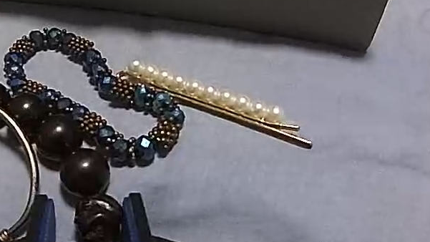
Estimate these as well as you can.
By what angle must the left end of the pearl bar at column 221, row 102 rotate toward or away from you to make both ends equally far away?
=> turn it toward me by 10 deg
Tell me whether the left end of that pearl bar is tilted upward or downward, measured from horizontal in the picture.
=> upward
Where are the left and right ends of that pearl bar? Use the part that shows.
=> column 127, row 68 and column 314, row 138
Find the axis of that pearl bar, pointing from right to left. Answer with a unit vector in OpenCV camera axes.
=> x=-0.92, y=-0.35, z=0.17
